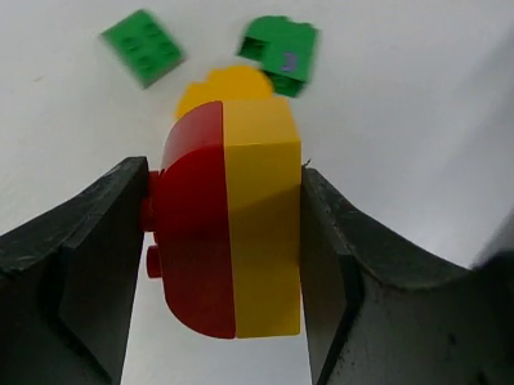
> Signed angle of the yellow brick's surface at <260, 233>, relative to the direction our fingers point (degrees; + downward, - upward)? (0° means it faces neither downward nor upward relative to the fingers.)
-32
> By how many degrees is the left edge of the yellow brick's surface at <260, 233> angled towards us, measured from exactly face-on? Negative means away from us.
6
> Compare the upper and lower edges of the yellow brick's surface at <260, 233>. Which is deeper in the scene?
the lower edge
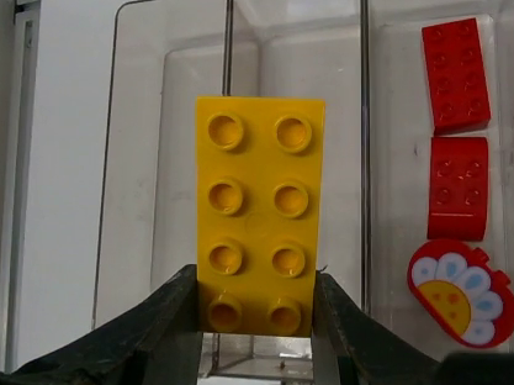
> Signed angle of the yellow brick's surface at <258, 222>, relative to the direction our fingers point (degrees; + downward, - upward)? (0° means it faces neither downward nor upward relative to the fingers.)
-38
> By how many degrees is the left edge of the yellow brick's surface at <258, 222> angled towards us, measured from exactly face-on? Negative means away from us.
-3
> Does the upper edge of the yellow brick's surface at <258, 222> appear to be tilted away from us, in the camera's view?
nope
